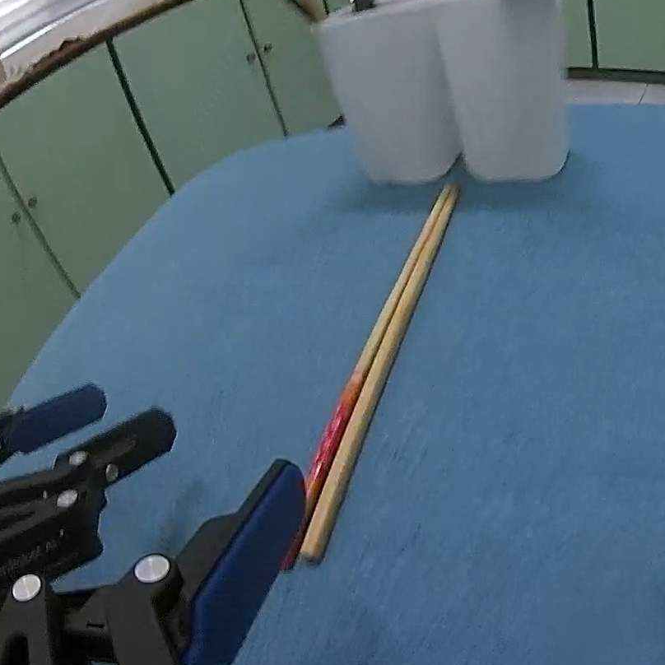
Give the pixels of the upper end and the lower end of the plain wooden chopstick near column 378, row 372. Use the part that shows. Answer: column 457, row 186 and column 309, row 560
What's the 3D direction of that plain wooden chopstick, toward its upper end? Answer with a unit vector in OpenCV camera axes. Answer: x=0.37, y=-0.72, z=0.59
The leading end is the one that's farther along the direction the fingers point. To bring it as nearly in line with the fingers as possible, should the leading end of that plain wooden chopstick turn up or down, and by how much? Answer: Turn it 32 deg down.
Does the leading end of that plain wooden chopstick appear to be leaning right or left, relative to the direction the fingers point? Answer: Right.
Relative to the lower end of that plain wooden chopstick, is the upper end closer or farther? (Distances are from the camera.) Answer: Farther.
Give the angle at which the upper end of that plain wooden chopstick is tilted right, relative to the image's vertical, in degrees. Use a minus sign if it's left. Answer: 22
